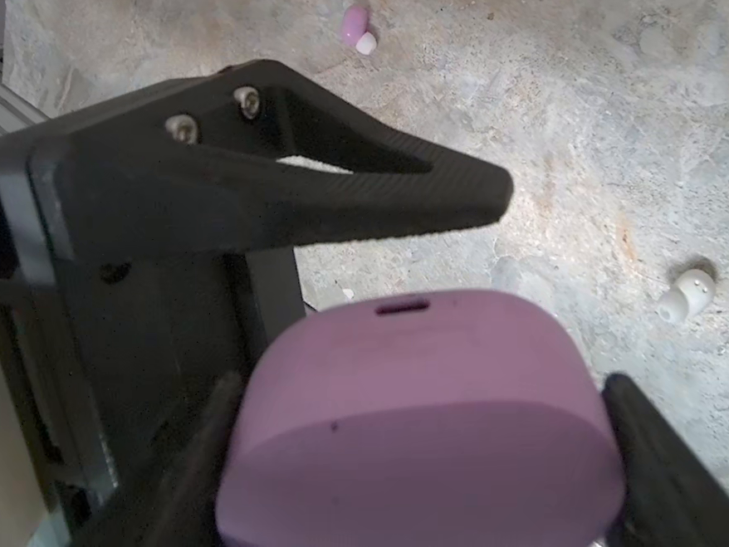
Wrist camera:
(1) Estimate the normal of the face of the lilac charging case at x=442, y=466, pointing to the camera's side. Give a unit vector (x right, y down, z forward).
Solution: x=-0.07, y=0.55, z=-0.84
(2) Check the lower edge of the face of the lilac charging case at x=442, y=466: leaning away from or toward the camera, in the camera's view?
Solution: Away.
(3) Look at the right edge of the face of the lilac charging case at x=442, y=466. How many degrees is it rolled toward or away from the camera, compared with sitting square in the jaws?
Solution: Toward by 1 deg.
